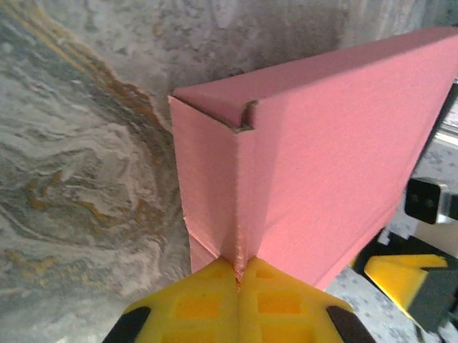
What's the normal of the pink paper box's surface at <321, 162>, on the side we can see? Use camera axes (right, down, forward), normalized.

[0.66, 0.44, -0.61]

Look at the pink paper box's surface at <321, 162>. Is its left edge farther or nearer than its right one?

nearer

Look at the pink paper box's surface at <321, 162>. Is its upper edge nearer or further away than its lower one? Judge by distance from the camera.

nearer

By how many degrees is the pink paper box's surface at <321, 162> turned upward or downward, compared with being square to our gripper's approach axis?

11° down

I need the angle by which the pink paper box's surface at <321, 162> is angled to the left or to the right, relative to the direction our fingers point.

43° right

